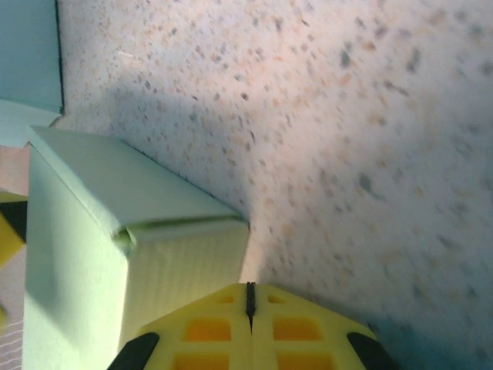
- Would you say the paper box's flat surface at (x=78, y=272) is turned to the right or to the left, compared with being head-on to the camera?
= left
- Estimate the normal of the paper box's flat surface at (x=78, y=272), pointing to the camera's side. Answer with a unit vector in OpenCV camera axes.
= [-0.67, 0.04, -0.74]
